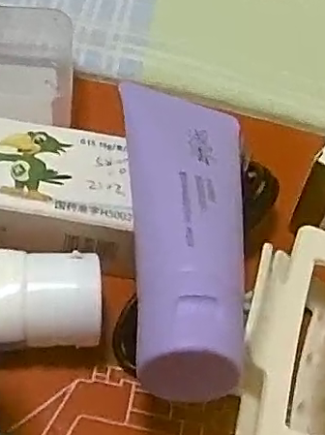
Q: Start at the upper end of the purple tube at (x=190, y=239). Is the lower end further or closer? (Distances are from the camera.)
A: closer
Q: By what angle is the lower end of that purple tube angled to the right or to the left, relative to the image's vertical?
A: 3° to the right
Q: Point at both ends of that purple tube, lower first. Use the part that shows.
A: (x=194, y=401) and (x=174, y=78)
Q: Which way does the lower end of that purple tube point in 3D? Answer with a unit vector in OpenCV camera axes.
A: [0.02, 0.70, -0.71]
